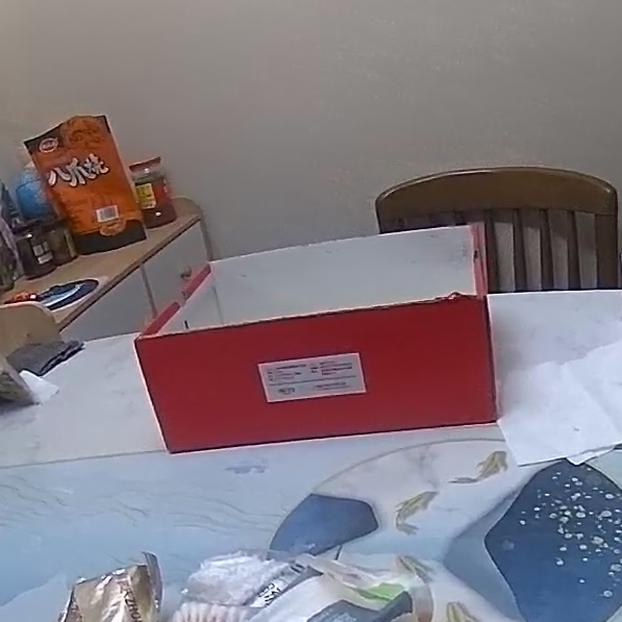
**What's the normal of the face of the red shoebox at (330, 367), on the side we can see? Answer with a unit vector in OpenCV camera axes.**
x=-0.16, y=0.40, z=-0.90

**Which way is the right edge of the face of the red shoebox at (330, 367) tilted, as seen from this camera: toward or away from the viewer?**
toward the viewer

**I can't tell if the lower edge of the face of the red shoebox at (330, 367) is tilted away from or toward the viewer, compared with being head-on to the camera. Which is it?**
away from the viewer

